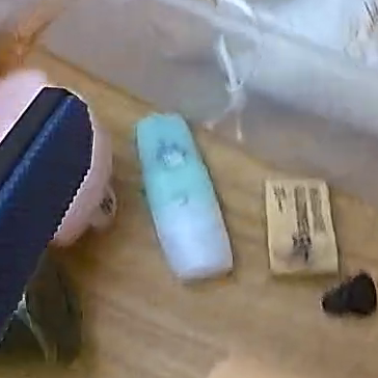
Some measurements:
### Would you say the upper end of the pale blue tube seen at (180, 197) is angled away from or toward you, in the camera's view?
Away.

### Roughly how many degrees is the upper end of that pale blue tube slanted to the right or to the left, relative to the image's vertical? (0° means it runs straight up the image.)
Left by 15°.

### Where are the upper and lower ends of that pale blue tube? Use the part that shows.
(158, 112) and (205, 282)

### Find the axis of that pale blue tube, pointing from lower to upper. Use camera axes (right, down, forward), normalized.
x=-0.22, y=-0.82, z=0.53

